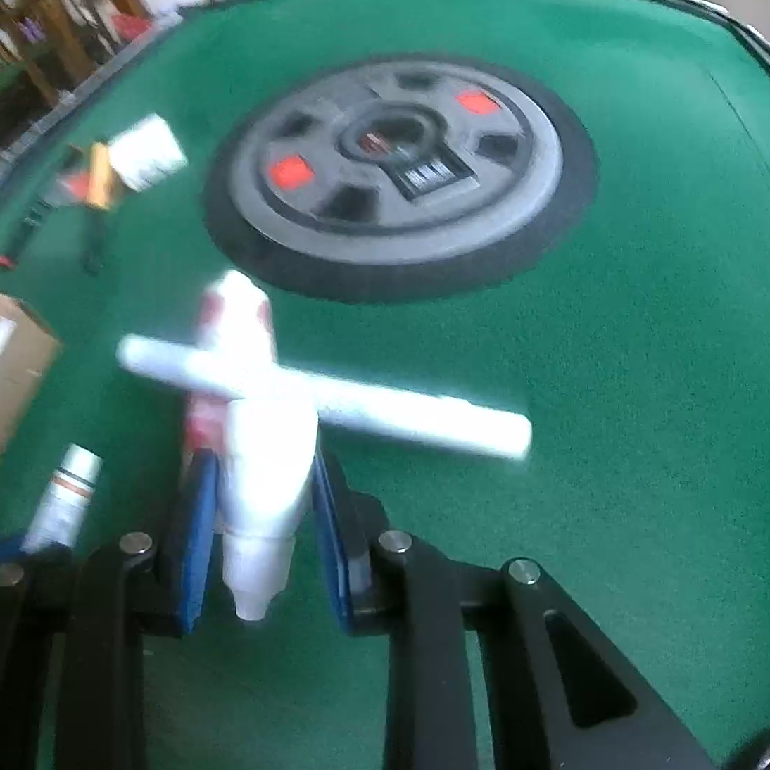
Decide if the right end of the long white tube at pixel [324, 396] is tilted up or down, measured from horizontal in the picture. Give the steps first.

Ends: right [530, 439]; left [118, 346]
Result: down

